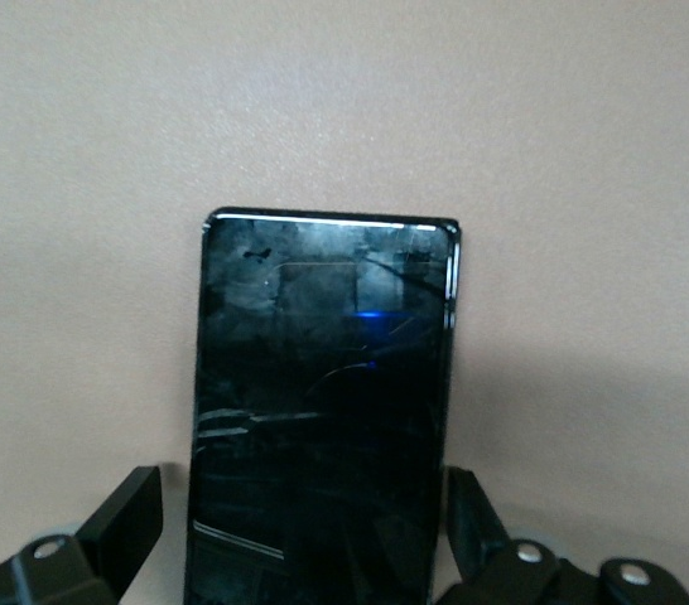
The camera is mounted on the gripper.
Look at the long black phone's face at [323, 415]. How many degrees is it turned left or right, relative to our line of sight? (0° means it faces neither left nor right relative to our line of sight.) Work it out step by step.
Normal (right, down, forward): x=-0.08, y=0.07, z=-0.99
Result: 7° left
